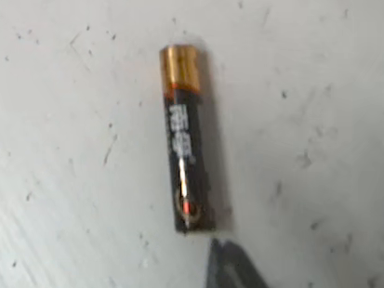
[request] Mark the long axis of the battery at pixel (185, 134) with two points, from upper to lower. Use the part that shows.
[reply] (178, 45) and (192, 231)
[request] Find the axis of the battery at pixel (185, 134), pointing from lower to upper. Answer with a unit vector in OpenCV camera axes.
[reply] [-0.06, -0.99, 0.11]
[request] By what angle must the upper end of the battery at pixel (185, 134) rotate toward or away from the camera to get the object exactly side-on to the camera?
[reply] turn it 7° toward the camera
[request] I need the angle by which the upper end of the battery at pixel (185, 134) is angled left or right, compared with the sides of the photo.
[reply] 4° left
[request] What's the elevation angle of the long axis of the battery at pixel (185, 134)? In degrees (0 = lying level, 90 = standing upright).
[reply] 0°
